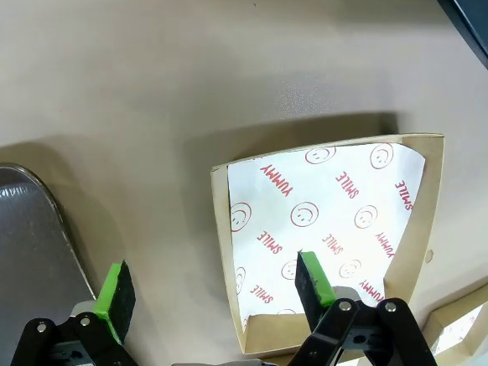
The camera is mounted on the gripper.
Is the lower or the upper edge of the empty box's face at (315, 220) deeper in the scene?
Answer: lower
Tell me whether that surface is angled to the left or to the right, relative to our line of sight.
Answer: right
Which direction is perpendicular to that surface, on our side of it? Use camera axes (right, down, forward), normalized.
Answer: (0.12, 0.40, -0.91)
